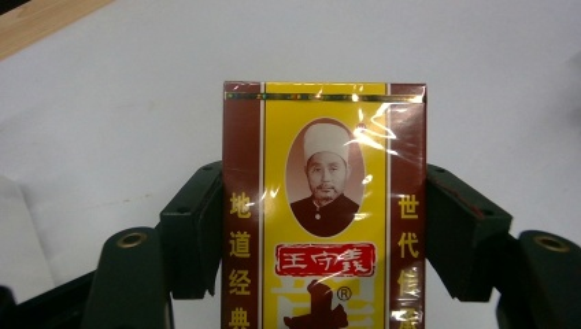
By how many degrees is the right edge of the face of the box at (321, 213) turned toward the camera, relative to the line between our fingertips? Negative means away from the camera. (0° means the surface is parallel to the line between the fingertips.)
-1
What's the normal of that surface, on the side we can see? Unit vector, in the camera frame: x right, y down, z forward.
x=0.02, y=-0.10, z=-0.99
